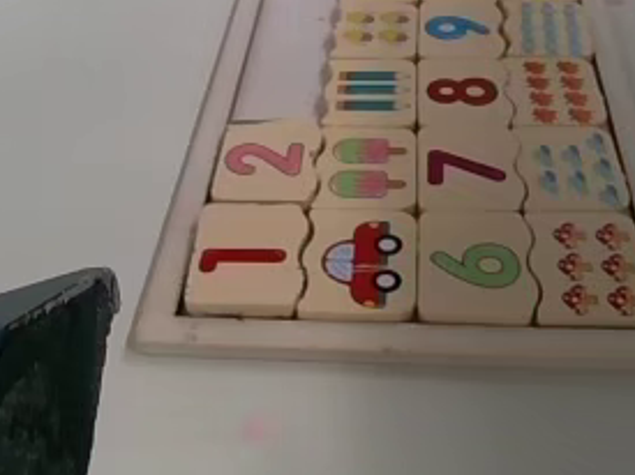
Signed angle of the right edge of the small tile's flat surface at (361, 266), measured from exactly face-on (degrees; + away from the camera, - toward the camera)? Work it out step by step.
Normal (right, down, forward): x=-0.05, y=-0.72, z=-0.69
Result: -1
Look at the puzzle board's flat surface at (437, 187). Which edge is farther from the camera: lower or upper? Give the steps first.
Normal (right, down, forward): x=-0.05, y=-0.72, z=-0.70
Result: Upper.
